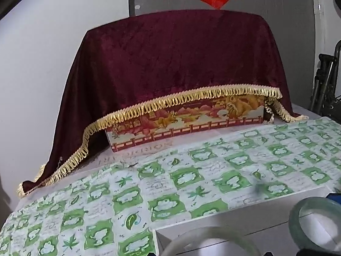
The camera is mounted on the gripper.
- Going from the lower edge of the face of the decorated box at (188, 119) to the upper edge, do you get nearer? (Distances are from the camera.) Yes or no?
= Yes.
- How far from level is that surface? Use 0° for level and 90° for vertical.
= 88 degrees.
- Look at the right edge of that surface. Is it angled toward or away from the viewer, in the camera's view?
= Away.
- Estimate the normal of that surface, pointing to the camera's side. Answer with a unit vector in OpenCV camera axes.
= x=0.13, y=0.33, z=-0.93
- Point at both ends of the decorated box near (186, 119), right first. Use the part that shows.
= (266, 107) and (108, 142)
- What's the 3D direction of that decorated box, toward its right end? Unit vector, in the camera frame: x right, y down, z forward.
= x=0.97, y=-0.24, z=0.05
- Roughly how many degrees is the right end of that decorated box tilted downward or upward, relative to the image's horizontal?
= 13 degrees up.
